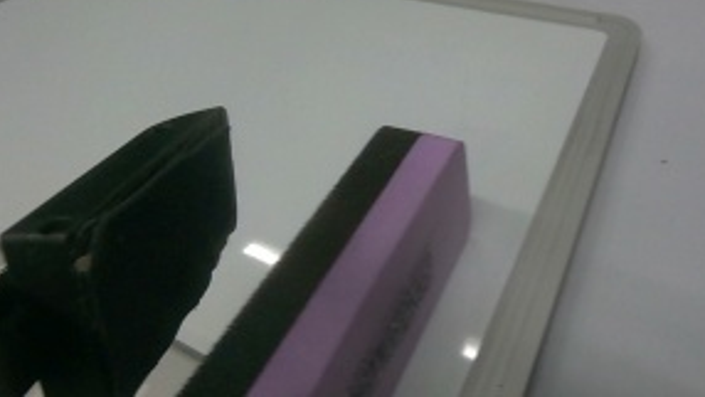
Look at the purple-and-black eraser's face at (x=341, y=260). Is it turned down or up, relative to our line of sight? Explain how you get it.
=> Normal (right, down, forward): (-0.12, -0.67, -0.73)
Result: up
